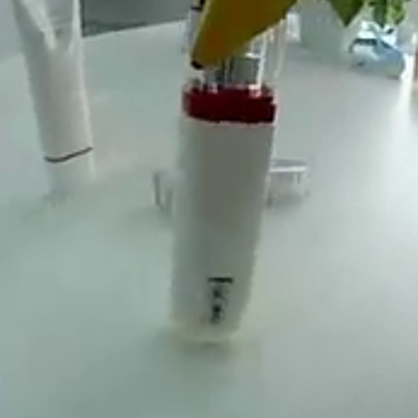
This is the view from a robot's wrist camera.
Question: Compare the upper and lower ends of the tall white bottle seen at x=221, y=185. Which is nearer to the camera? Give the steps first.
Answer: Ends: upper x=237, y=33; lower x=204, y=339
Axis, lower to upper (right, down, forward): x=0.09, y=-0.91, z=-0.41
Result: upper

